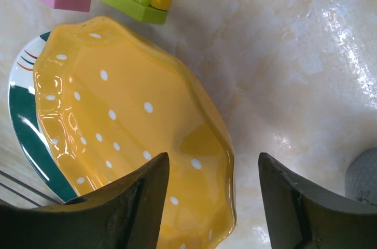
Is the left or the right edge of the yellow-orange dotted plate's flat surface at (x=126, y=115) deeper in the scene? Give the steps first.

Normal (right, down, forward): (-0.50, 0.29, -0.82)
Result: left

